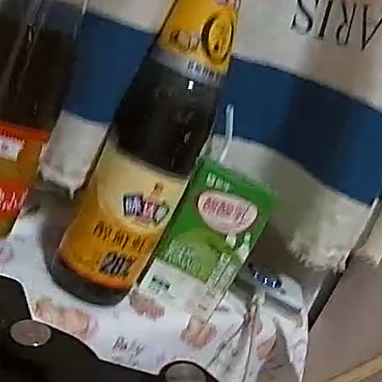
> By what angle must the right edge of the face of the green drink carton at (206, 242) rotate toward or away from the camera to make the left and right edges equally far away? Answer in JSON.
{"turn": "away", "degrees": 1}
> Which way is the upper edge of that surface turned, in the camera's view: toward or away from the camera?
toward
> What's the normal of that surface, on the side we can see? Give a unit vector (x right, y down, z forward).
x=-0.05, y=0.19, z=-0.98
